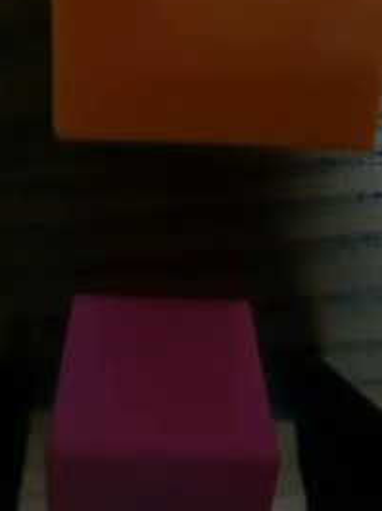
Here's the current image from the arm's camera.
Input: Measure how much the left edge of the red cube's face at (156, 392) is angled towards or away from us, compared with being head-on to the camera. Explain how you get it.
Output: Normal (right, down, forward): [0.07, -0.82, -0.56]
Result: 3° towards
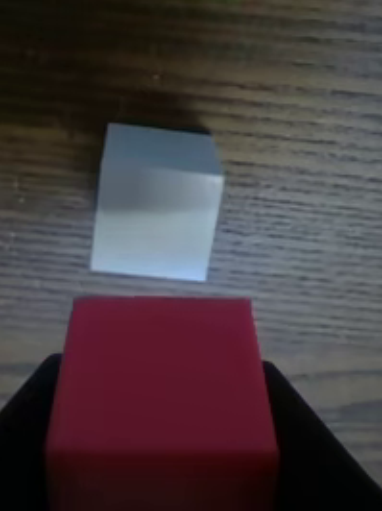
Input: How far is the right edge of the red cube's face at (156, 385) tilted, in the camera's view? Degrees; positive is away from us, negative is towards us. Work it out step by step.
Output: Normal (right, down, forward): [0.08, -0.76, -0.65]
Result: 3
